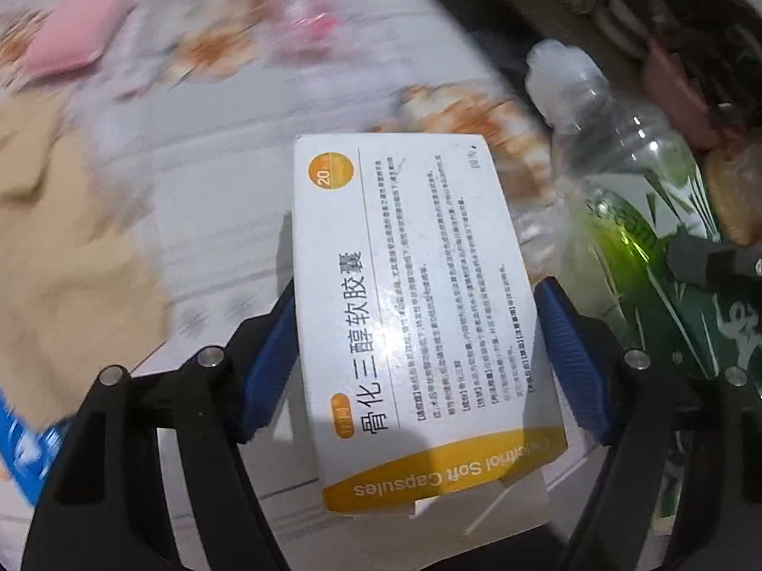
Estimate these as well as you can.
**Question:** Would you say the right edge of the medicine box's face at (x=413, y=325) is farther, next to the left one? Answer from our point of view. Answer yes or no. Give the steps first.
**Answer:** Normal (right, down, forward): [0.13, -0.29, -0.95]
Result: Yes.

